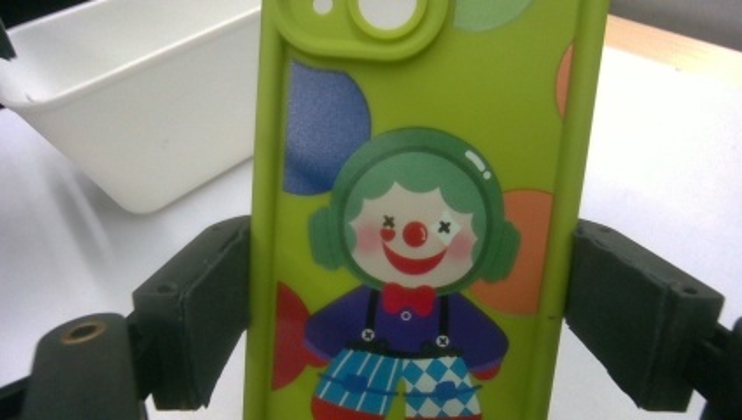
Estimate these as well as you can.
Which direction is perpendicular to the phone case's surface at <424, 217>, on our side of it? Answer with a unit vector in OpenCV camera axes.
x=-0.05, y=0.15, z=-0.99
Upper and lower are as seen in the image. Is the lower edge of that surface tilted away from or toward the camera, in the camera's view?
away
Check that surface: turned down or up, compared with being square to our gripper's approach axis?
up
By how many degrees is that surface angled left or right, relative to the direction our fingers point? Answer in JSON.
{"direction": "left", "degrees": 3}
